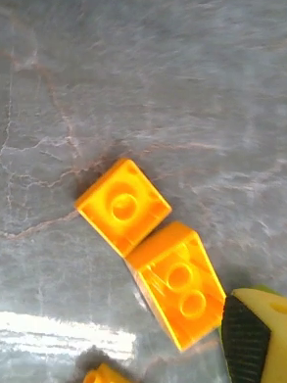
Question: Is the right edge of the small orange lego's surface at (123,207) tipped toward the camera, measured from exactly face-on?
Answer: Nope

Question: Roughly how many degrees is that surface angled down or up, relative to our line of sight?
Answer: 12° down

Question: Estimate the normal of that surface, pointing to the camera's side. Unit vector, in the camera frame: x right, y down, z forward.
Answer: (0.37, 0.15, -0.92)

